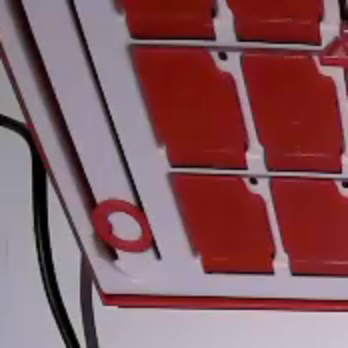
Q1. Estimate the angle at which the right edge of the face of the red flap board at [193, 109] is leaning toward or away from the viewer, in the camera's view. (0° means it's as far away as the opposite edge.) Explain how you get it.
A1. Normal (right, down, forward): x=-0.31, y=0.40, z=-0.86
Result: Toward the viewer by 18°.

